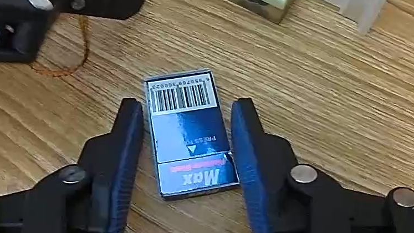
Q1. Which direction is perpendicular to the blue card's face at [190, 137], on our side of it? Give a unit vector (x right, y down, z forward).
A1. x=0.02, y=-0.38, z=-0.92

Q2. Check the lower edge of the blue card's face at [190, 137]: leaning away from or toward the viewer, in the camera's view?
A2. toward

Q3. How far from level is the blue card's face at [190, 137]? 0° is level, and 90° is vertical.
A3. 2 degrees

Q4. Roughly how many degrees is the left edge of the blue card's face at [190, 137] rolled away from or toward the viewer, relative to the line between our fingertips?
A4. 2 degrees away

